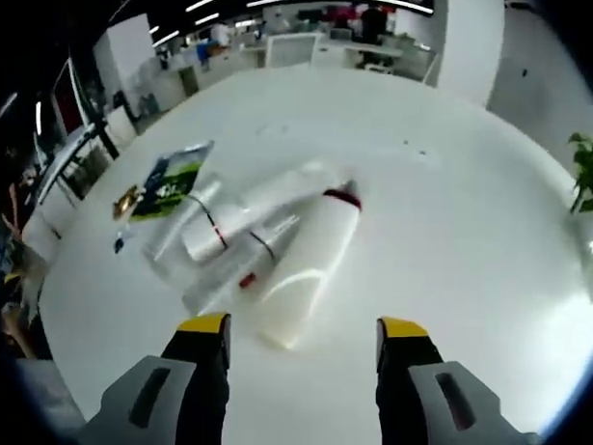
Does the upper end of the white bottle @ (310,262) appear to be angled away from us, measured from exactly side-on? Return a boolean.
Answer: True
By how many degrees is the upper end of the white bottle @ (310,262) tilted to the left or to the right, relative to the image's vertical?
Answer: To the right by 28 degrees
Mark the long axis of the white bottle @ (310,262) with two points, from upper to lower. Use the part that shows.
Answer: (350,183) and (267,339)
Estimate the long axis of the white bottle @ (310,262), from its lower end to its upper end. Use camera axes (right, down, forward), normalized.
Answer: x=0.47, y=-0.75, z=0.46
